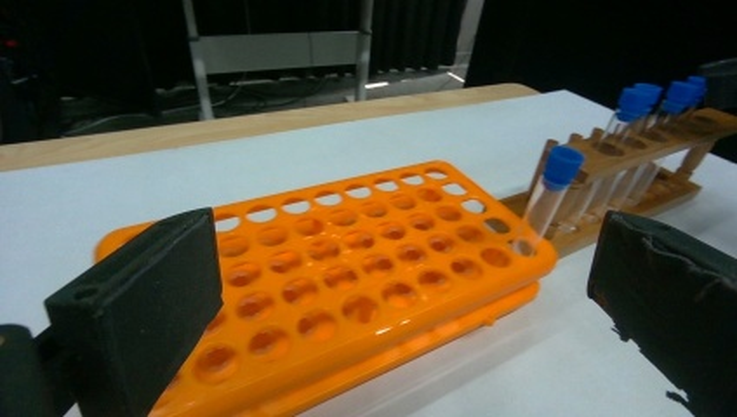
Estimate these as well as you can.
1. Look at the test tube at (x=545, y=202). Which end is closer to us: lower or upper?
Upper.
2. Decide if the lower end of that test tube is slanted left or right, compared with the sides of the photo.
Left.
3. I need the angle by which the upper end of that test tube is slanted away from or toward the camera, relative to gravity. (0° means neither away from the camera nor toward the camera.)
Toward by 7 deg.
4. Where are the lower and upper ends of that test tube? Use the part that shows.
(x=522, y=254) and (x=569, y=147)
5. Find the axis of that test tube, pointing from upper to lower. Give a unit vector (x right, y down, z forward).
x=0.00, y=0.73, z=0.68
